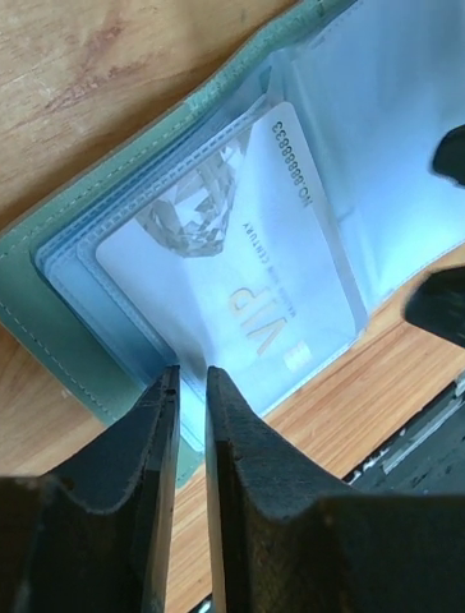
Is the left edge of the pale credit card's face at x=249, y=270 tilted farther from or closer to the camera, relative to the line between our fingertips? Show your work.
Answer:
Normal (right, down, forward): [0.54, 0.47, -0.70]
Line between the fingertips: [1.00, 0.01, 0.08]
Result: closer
